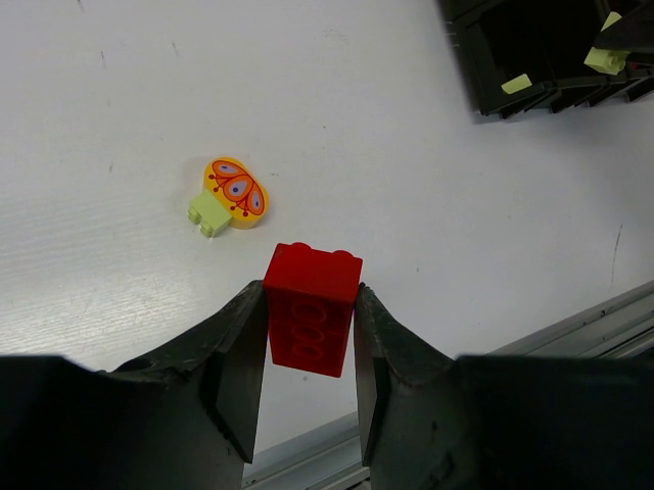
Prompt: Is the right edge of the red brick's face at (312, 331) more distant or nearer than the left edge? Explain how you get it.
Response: Normal (right, down, forward): [-0.17, 0.74, -0.65]
Result: nearer

